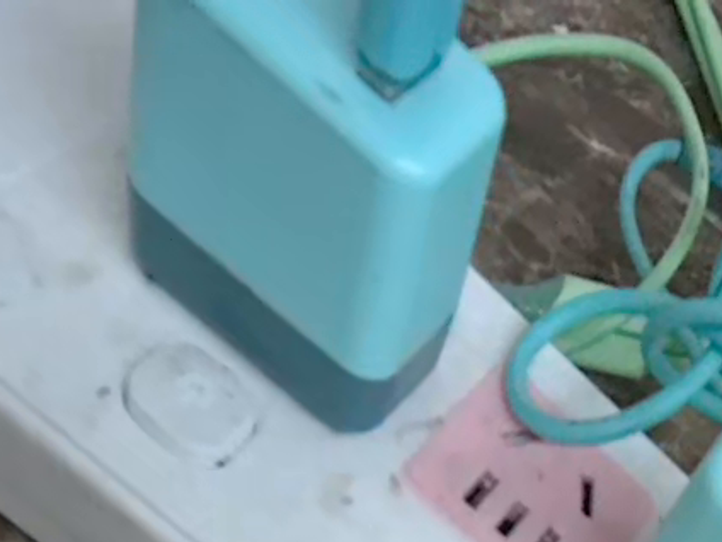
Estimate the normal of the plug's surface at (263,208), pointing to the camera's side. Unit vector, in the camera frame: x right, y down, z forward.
(-0.57, 0.46, -0.68)
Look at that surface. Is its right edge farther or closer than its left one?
Closer.
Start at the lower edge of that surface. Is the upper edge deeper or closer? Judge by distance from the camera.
Closer.
